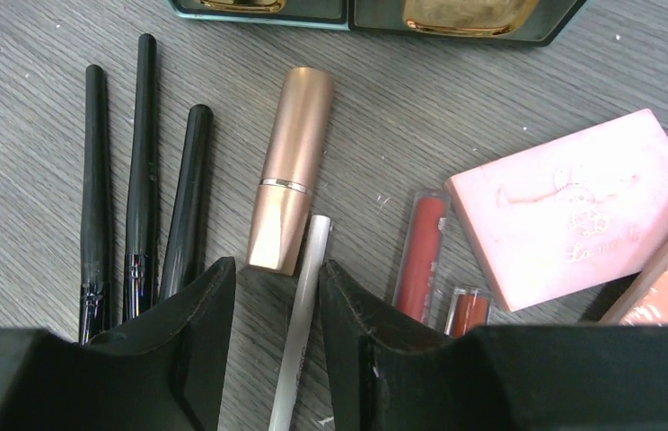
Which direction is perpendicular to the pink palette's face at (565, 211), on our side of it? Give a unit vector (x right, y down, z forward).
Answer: x=-0.05, y=-0.20, z=-0.98
